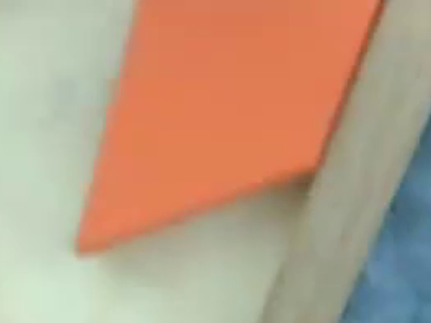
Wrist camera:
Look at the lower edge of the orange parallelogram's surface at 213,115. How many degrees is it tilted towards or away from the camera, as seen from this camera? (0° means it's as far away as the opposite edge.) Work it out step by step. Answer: Normal (right, down, forward): (-0.29, 0.11, -0.95)
Result: 4 deg away
